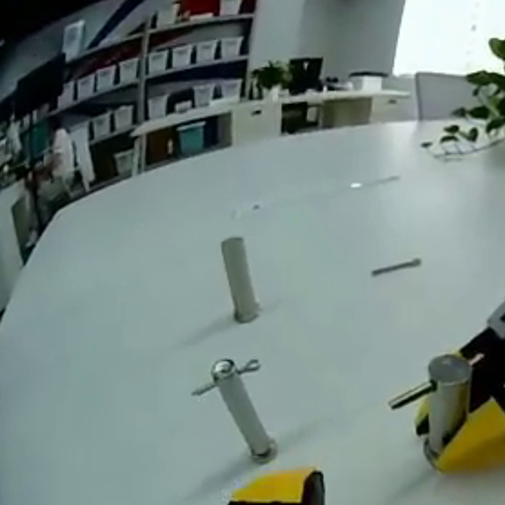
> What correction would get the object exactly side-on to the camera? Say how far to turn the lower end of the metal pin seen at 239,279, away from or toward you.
turn it 26° toward me
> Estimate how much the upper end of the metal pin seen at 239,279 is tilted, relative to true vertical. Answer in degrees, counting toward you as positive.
-2
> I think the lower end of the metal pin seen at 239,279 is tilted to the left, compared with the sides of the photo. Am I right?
nope
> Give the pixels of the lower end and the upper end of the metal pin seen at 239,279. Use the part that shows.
250,321 and 231,237
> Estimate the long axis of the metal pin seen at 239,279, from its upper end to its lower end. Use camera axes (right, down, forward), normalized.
x=0.19, y=0.91, z=0.38
